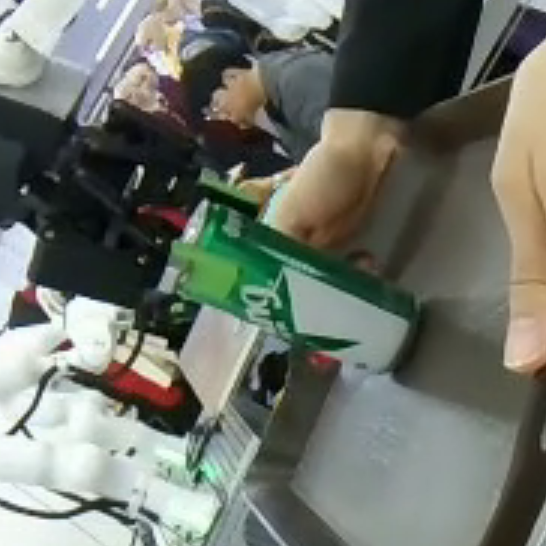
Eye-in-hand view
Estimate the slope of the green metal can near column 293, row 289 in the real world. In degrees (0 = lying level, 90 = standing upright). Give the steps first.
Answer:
Ends: right column 408, row 340; left column 177, row 238
Axis, left to right (right, down, forward): x=0.86, y=0.39, z=0.32
Up: x=-0.88, y=-0.45, z=-0.16
Result: 80 degrees
